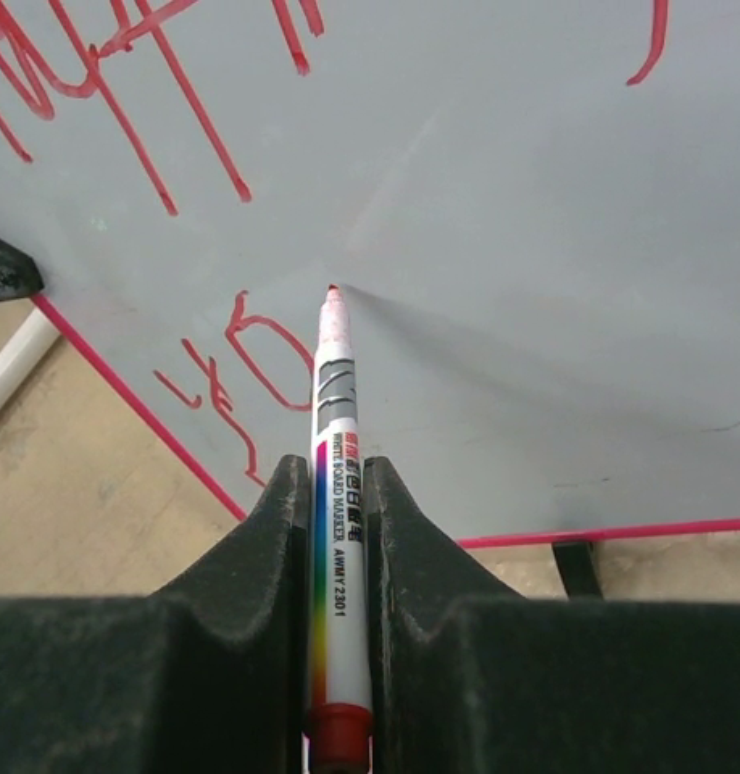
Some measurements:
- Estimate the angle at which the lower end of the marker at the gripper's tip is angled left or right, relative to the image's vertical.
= right by 1 deg
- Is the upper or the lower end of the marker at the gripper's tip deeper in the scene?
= upper
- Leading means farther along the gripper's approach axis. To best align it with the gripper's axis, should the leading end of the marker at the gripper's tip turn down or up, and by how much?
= turn it up by 15 deg
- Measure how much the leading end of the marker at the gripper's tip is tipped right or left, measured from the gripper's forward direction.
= left by 1 deg
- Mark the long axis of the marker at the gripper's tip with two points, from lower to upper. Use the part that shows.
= (340, 773) and (332, 286)
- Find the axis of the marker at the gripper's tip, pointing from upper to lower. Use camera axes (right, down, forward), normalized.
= [0.05, 0.52, -0.85]
